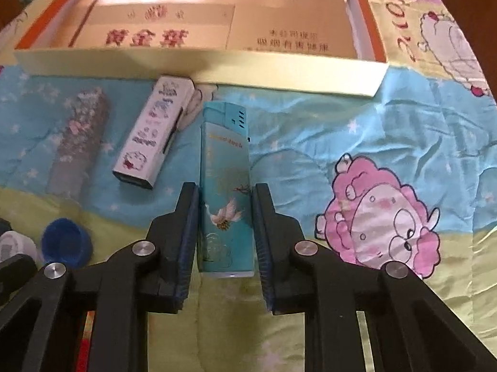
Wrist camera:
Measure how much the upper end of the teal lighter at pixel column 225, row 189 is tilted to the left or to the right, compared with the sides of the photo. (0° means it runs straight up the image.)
1 deg left
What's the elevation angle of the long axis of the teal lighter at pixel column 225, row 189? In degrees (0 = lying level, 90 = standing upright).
1 deg
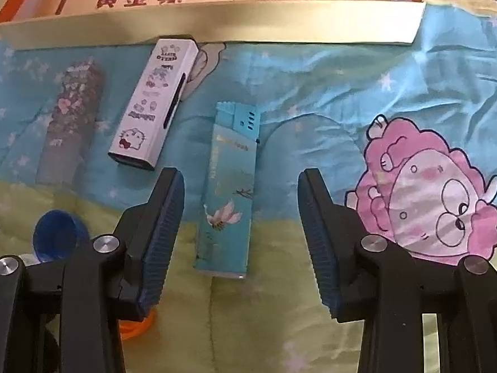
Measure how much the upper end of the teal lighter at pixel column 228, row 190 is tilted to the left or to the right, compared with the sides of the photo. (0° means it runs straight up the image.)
8 deg right
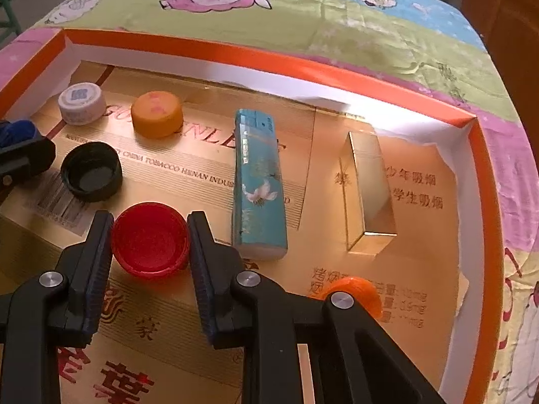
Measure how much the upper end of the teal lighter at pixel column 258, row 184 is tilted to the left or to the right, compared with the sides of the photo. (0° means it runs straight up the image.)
3 deg left
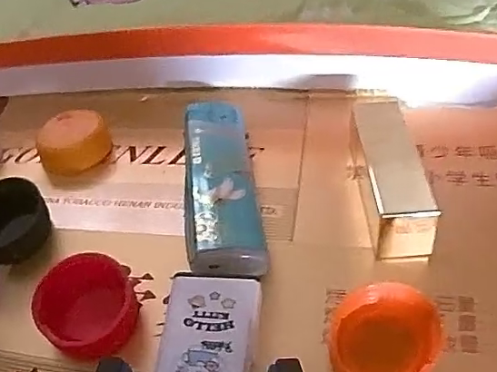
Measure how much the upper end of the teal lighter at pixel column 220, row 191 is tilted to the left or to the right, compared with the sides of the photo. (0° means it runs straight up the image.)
5 deg left
